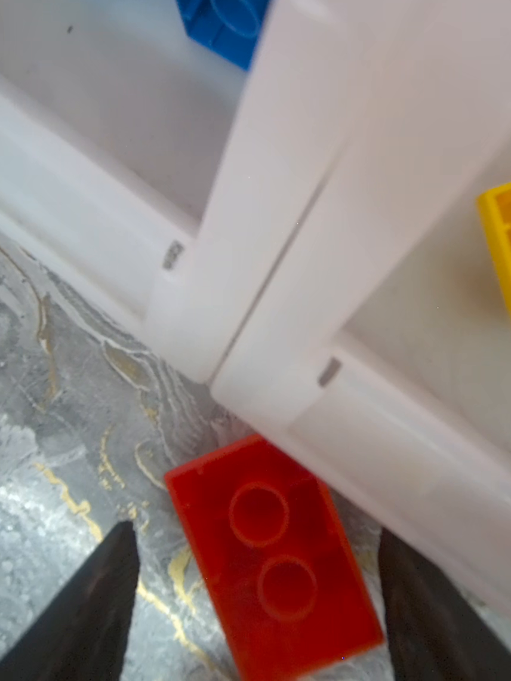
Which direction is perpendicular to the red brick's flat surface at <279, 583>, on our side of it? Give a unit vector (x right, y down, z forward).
(-0.08, -0.07, -0.99)
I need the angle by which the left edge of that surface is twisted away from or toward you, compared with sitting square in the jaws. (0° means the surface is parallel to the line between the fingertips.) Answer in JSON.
{"direction": "away", "degrees": 5}
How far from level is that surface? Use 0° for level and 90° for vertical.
8°
